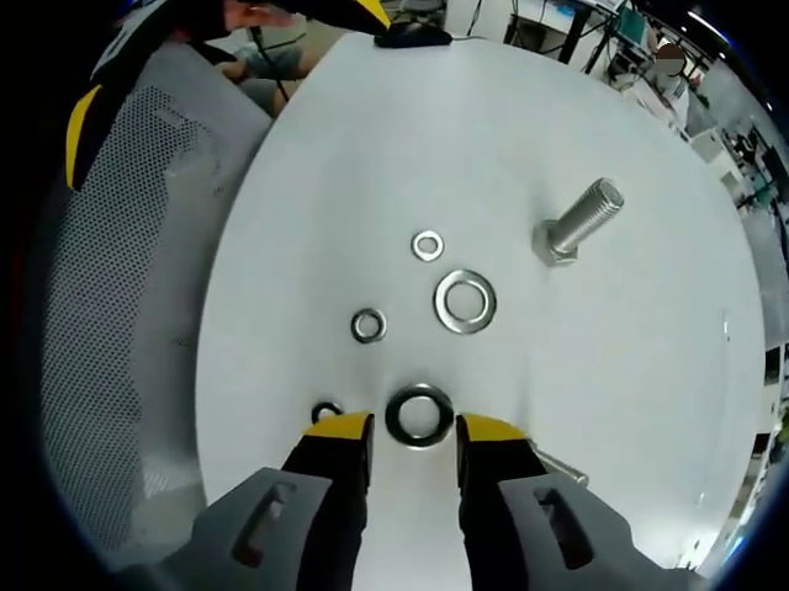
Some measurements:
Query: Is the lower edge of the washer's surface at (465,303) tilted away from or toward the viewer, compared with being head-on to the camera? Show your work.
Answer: Normal (right, down, forward): (-0.02, -0.26, -0.96)
Result: toward
